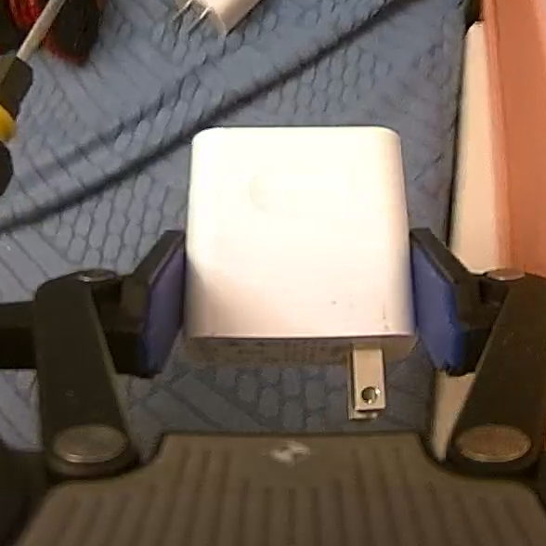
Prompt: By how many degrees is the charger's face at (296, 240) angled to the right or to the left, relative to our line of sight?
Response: to the left by 2°

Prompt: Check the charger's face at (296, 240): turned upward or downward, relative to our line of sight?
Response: upward

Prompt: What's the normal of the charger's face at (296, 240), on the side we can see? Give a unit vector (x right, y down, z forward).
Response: [-0.06, -0.35, -0.94]

